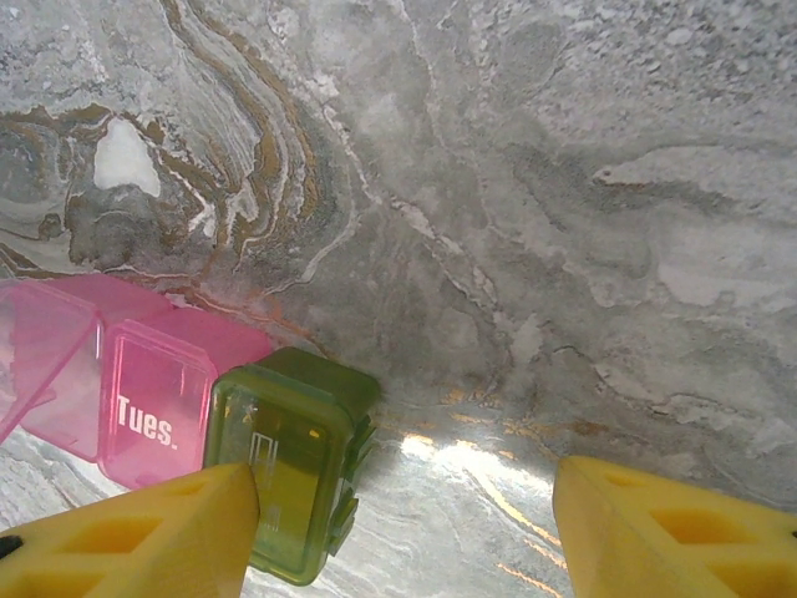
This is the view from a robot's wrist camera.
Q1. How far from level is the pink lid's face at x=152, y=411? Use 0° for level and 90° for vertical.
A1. 3°

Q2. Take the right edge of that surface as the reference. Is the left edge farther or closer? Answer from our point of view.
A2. Farther

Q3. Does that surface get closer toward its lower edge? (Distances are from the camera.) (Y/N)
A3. N

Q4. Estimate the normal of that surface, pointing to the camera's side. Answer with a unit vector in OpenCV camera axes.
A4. [-0.27, 0.19, -0.94]

